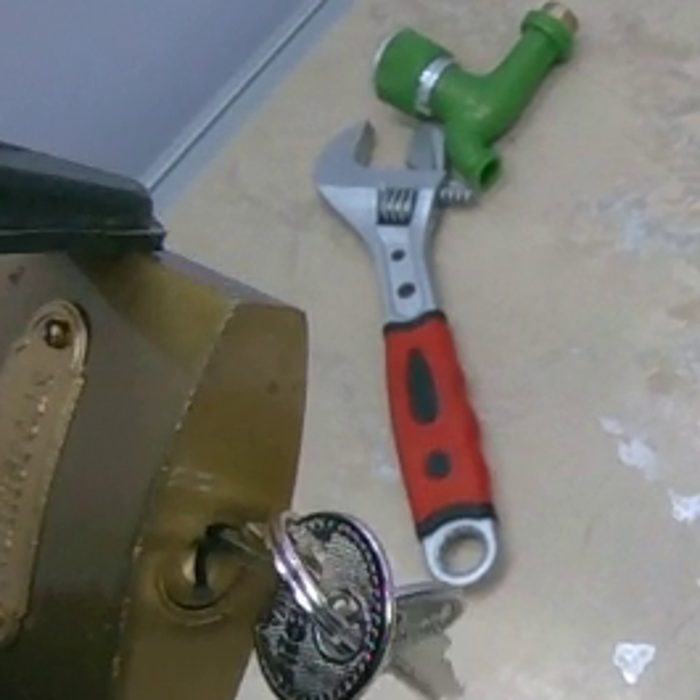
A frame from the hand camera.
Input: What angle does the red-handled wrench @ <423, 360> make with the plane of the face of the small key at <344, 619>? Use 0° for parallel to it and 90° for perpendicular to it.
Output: 10 degrees
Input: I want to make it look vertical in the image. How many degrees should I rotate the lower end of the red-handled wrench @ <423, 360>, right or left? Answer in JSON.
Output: {"turn": "left", "degrees": 11}
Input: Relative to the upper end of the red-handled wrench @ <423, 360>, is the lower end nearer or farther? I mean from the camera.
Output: Nearer
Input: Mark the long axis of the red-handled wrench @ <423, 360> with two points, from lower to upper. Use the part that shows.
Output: <468, 585> and <376, 121>
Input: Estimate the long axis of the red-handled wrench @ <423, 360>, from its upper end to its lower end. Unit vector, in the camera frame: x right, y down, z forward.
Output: x=0.11, y=0.80, z=-0.59
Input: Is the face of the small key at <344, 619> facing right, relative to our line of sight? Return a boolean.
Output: False
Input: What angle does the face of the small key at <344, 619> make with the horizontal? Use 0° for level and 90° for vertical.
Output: 28 degrees
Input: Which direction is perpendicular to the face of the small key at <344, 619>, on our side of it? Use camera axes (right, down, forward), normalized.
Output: x=-0.73, y=-0.17, z=-0.66
